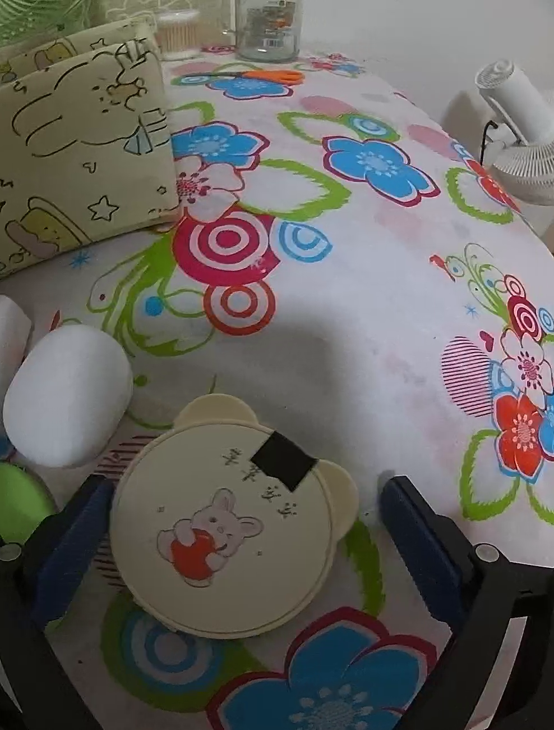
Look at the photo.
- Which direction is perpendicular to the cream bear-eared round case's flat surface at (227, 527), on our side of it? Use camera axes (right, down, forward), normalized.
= x=0.08, y=-0.40, z=-0.91
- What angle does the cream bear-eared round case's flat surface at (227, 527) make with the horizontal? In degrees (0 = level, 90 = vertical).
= 1 deg
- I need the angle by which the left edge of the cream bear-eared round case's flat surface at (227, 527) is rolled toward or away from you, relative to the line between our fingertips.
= 0 deg
